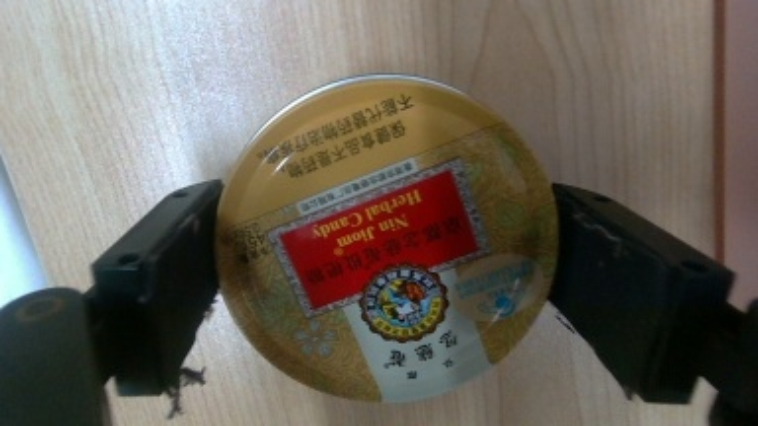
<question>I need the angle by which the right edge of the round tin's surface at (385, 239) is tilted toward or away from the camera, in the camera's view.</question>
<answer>away from the camera by 5°</answer>
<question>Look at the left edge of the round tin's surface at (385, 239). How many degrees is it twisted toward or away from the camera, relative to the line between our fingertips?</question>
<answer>away from the camera by 1°</answer>
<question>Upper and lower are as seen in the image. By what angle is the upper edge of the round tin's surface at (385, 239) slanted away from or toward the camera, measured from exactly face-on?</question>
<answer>toward the camera by 18°</answer>
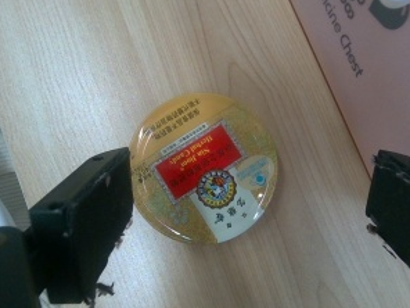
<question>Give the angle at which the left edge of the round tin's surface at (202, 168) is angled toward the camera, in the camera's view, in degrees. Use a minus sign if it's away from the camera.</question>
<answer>1</answer>
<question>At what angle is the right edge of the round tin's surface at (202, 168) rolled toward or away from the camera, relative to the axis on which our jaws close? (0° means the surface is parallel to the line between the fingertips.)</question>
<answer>away from the camera by 4°</answer>
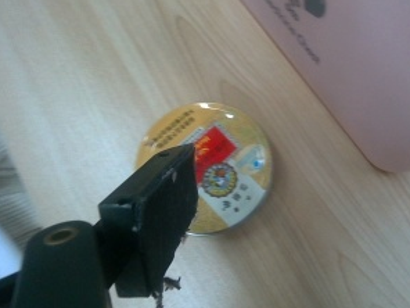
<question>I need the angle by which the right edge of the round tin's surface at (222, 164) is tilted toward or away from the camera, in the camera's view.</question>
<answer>toward the camera by 6°</answer>
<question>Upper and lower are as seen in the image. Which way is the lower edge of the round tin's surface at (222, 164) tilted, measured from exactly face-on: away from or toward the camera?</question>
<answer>toward the camera</answer>
